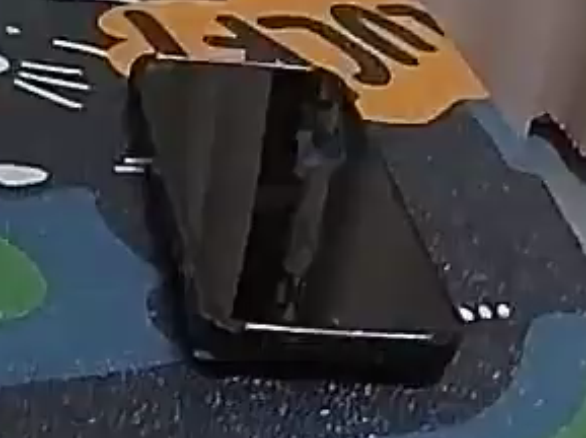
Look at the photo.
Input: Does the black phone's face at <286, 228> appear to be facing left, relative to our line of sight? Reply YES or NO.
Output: NO
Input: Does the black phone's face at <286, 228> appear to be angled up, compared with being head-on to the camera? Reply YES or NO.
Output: YES
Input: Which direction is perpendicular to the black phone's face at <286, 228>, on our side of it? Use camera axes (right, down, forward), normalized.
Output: x=0.20, y=-0.85, z=-0.49
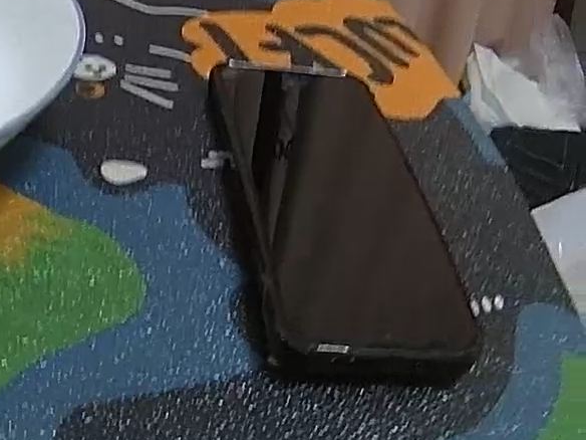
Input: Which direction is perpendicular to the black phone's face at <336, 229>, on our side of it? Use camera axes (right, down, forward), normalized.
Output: x=0.24, y=-0.75, z=-0.61
